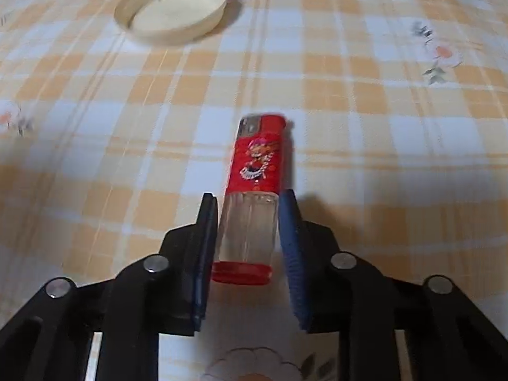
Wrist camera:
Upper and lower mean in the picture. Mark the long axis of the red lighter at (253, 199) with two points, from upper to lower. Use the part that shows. (266, 113) and (239, 285)
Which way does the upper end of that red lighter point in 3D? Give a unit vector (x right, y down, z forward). [0.14, -0.90, 0.41]
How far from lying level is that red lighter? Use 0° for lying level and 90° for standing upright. 2 deg.
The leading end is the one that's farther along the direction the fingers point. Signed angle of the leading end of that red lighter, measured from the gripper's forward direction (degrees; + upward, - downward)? 39
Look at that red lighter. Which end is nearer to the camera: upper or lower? The lower end.
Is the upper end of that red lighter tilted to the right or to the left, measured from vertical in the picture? To the right.
